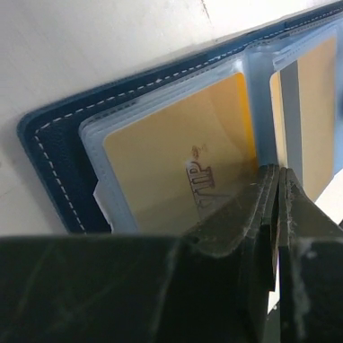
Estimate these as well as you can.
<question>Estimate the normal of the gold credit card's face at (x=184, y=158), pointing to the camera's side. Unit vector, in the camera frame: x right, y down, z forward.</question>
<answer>(0.53, 0.38, -0.76)</answer>
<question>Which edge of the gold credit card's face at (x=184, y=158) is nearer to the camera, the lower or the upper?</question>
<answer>Upper.</answer>
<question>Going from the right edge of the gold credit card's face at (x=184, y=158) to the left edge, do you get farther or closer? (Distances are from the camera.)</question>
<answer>Closer.</answer>
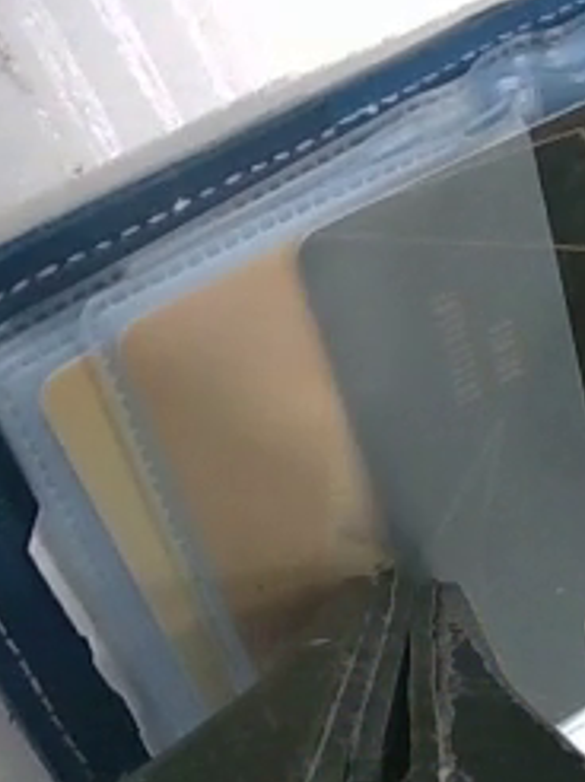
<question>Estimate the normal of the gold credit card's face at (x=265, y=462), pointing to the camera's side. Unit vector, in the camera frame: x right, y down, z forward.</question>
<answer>(0.39, 0.34, -0.86)</answer>
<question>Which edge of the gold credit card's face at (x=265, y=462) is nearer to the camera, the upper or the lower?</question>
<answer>Upper.</answer>
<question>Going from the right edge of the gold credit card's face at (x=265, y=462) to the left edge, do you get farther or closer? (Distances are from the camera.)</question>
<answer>Closer.</answer>
